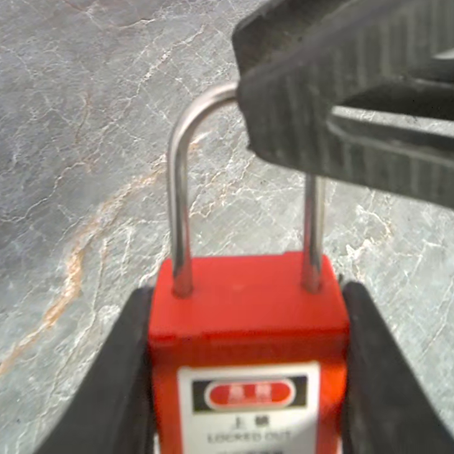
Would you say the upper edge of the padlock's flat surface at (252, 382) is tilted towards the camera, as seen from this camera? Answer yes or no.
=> yes
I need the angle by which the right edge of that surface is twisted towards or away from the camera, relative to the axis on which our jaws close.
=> away from the camera by 2 degrees
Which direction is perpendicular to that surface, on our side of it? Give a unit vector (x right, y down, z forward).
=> [0.02, 0.54, -0.84]
